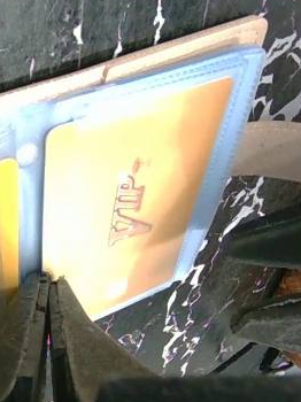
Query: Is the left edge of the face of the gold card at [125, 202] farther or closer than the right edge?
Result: Closer
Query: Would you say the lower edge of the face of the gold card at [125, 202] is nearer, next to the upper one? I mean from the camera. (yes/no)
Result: No
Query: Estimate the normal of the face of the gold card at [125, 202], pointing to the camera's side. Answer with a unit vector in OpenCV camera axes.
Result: [0.61, 0.58, -0.54]
